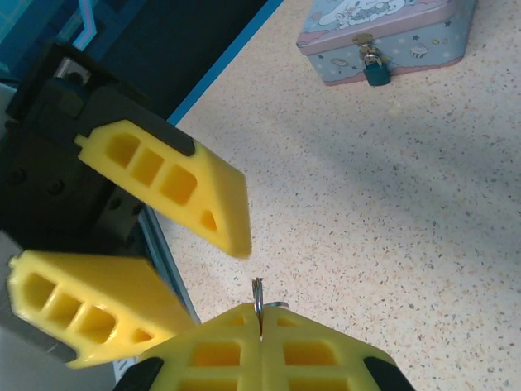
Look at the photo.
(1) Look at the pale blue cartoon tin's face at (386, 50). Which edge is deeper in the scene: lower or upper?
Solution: the lower edge
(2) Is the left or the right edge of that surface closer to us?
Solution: the right edge
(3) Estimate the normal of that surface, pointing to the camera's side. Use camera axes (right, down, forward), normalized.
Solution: x=-0.33, y=0.91, z=-0.26
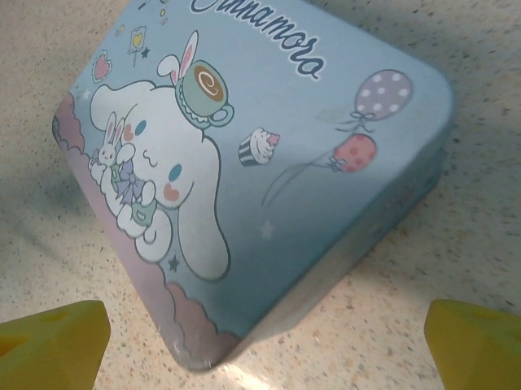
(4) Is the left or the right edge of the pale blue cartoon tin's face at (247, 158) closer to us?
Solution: the right edge
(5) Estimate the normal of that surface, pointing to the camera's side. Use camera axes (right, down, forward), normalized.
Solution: x=-0.48, y=-0.21, z=-0.85
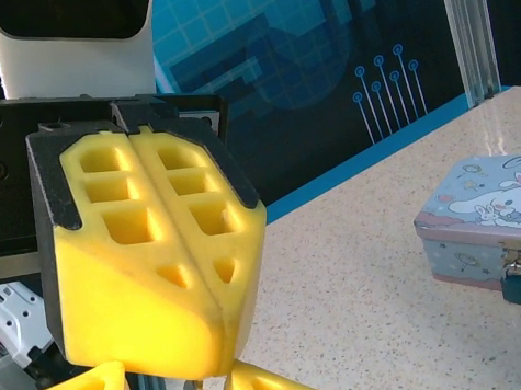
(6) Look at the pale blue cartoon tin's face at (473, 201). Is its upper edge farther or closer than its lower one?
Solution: farther
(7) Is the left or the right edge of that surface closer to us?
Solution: the right edge
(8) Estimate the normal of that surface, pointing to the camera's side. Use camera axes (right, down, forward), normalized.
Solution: x=-0.39, y=-0.81, z=-0.44
